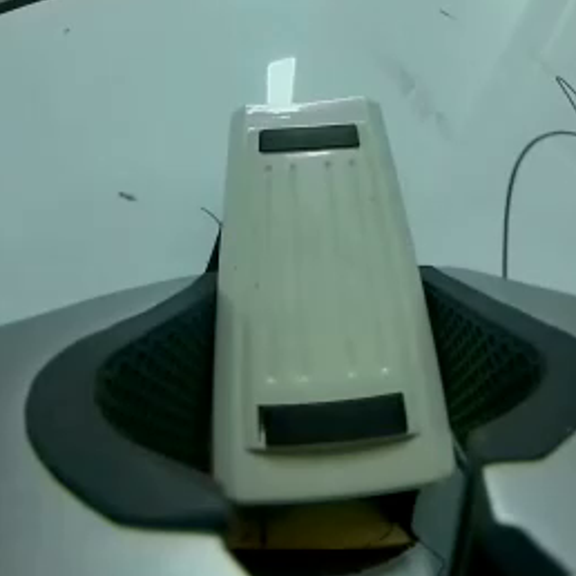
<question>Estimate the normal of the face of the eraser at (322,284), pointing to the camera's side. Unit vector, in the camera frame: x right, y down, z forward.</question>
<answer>x=-0.02, y=-0.19, z=-0.98</answer>
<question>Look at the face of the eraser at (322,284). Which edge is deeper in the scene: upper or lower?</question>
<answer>Upper</answer>
